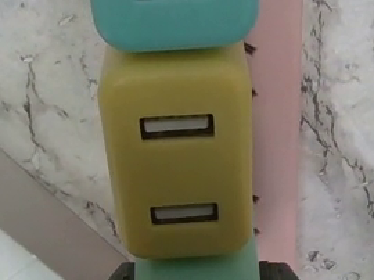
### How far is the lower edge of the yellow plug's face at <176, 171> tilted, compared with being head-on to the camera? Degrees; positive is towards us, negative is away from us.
-32

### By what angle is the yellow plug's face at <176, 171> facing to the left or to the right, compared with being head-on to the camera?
0 degrees.

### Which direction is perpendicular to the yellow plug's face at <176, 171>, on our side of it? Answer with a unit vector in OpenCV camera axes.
[0.02, 0.48, -0.88]

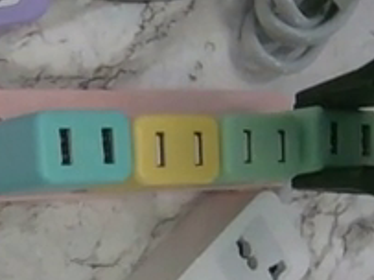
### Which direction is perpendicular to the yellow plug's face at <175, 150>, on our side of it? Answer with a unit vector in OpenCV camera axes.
[0.70, -0.09, -0.70]

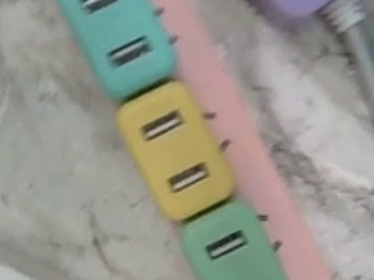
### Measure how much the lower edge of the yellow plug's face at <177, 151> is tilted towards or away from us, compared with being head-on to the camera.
Away by 1 degree.

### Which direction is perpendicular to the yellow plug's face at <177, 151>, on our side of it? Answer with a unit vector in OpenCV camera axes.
[-0.01, 0.00, -1.00]

